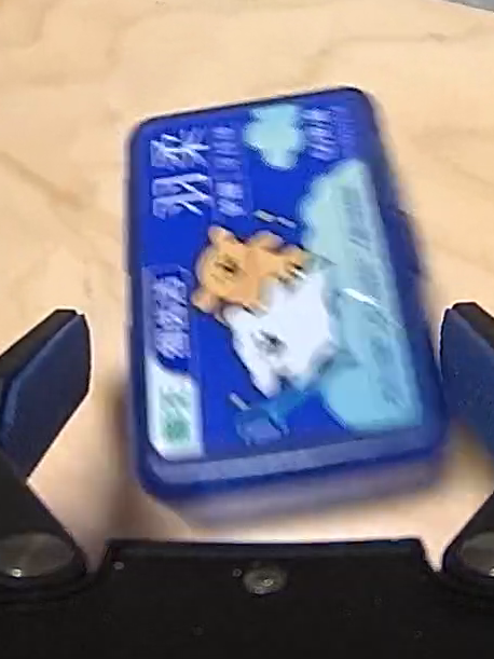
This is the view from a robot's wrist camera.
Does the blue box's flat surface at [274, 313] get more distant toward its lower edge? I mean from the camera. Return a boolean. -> false
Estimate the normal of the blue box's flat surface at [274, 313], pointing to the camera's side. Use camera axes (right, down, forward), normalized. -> [-0.10, -0.41, -0.91]
